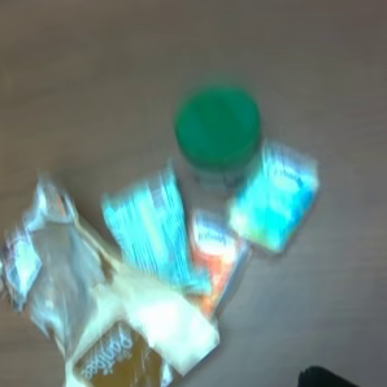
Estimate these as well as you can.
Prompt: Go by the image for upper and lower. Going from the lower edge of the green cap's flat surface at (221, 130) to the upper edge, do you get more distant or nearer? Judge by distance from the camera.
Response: More distant

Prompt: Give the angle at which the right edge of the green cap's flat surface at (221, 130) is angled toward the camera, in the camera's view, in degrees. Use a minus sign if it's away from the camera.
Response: 3

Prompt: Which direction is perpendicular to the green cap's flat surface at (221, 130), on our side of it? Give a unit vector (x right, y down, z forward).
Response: x=-0.10, y=-0.28, z=-0.96

